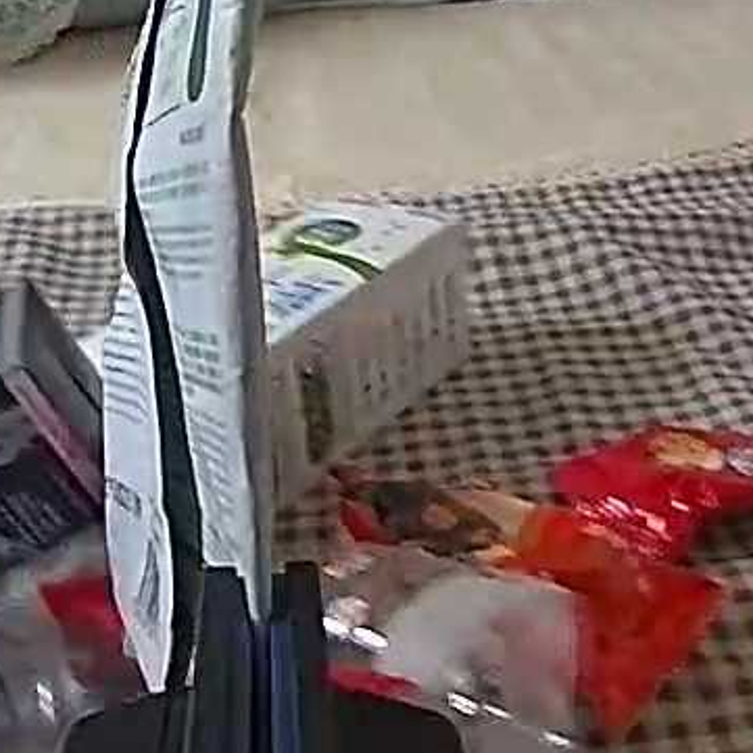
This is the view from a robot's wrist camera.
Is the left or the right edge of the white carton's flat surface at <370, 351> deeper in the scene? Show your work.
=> Normal (right, down, forward): [0.83, 0.16, -0.53]
Result: the right edge
